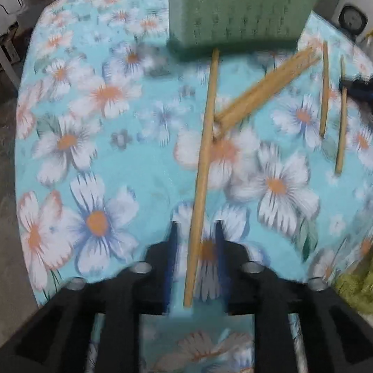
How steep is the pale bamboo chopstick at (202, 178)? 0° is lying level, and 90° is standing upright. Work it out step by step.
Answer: Ends: lower (186, 307); upper (216, 48)
Axis, upper to lower (right, down, forward): x=-0.13, y=0.93, z=-0.35
Up: x=0.04, y=-0.34, z=-0.94
Result: 0 deg
